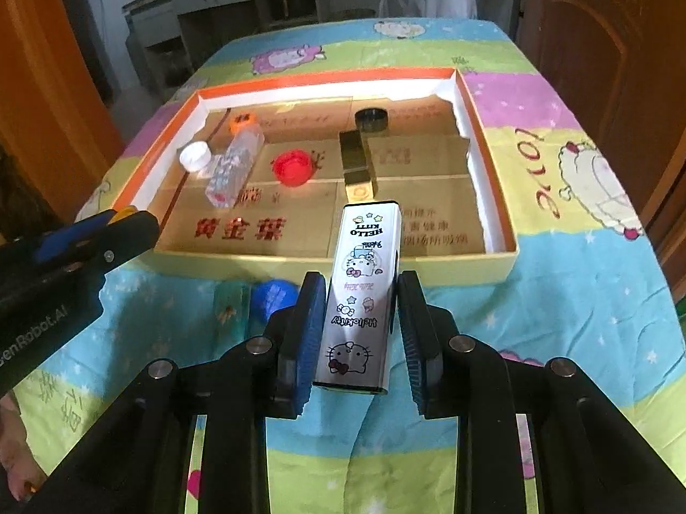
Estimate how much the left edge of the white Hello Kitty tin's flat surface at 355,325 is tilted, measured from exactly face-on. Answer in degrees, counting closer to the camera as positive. -3
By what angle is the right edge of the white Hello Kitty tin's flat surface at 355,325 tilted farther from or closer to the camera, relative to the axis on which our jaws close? Closer by 2°.
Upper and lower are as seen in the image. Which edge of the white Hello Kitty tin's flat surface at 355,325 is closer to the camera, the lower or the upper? Lower.
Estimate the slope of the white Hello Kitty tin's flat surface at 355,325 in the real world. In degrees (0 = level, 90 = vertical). 11°.
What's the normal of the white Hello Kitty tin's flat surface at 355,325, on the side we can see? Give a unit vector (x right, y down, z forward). (-0.08, -0.40, -0.91)
